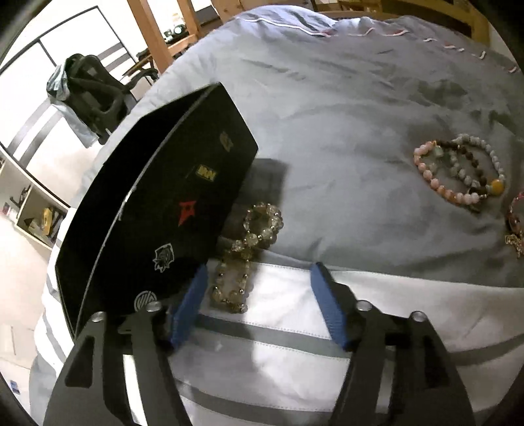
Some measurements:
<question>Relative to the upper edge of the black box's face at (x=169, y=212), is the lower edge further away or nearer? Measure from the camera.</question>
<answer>Further away</answer>
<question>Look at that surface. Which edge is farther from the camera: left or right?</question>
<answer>The right edge</answer>
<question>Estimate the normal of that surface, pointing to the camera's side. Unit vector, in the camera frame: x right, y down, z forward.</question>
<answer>x=0.87, y=0.15, z=-0.48</answer>
